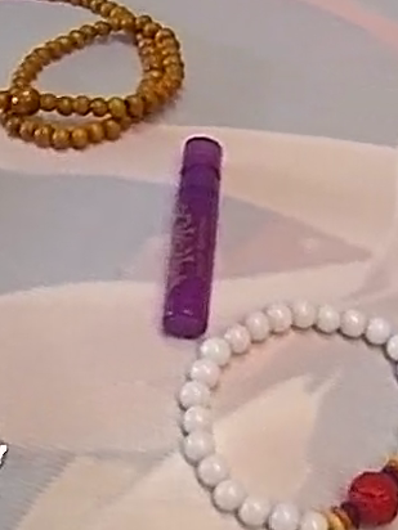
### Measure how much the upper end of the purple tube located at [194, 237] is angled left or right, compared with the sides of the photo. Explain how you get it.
Ends: upper [204, 136]; lower [182, 338]
Result: 6° right

